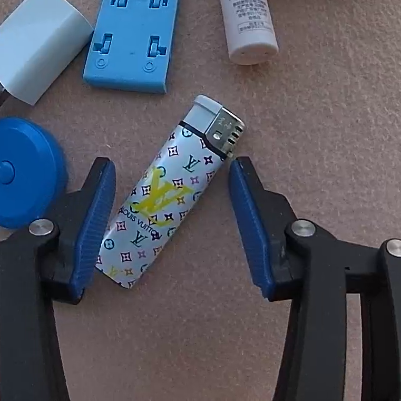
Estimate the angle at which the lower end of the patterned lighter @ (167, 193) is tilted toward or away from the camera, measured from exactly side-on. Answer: Away by 6°.
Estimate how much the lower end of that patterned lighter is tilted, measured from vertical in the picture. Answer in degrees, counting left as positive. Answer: 33
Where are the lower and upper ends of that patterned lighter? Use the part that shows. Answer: (109, 278) and (222, 105)
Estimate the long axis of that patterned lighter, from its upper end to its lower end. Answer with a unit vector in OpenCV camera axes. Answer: (-0.53, 0.85, 0.07)
